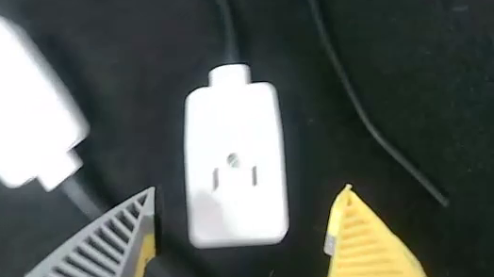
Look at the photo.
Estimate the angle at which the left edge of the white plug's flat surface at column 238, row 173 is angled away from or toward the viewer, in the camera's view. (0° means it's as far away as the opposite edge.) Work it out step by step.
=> Normal (right, down, forward): (0.09, -0.08, -0.99)
Result: toward the viewer by 4 deg
